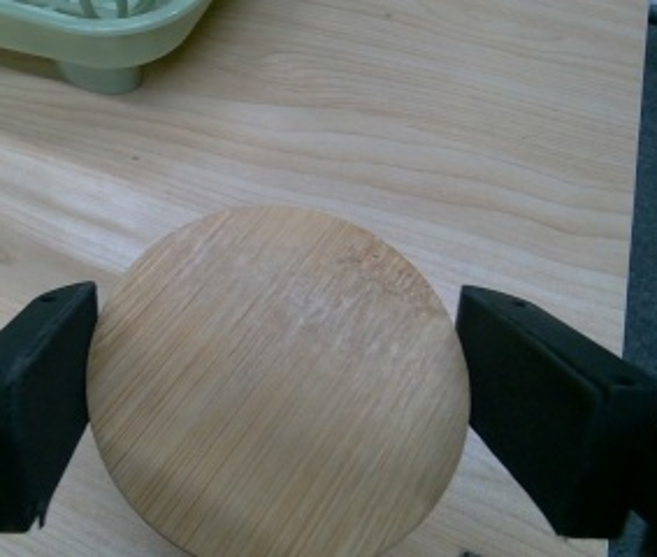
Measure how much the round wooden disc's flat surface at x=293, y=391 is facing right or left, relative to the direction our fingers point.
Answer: Right by 1 degree.
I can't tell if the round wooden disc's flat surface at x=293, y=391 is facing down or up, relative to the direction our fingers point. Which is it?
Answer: Up.
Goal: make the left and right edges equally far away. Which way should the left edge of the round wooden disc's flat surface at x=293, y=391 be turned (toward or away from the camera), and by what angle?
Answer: Turn it away from the camera by 8 degrees.
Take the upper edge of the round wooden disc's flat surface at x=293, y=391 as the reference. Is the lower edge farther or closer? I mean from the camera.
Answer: Closer.
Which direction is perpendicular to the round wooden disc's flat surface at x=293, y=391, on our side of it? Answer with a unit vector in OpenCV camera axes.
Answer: (0.20, -0.36, -0.91)
